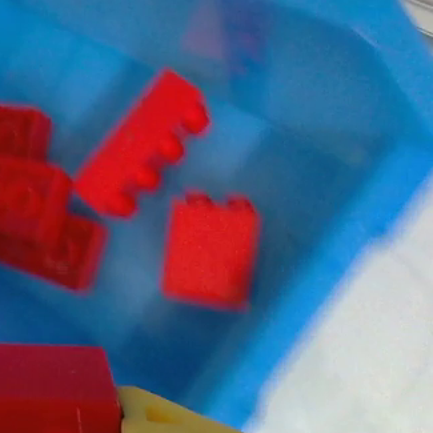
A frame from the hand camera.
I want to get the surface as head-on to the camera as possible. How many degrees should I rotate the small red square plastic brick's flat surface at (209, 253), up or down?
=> turn it down by 2°
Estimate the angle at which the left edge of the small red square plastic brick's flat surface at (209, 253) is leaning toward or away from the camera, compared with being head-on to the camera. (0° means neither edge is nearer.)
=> away by 3°
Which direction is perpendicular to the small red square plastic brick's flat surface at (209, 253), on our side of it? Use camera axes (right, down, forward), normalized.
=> x=-0.05, y=-0.10, z=-0.99
